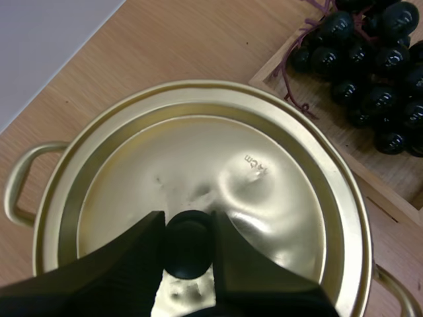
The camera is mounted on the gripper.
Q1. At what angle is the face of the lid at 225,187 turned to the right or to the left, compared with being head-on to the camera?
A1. 3° left.

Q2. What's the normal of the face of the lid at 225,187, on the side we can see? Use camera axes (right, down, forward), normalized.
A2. (-0.11, -0.07, -0.99)

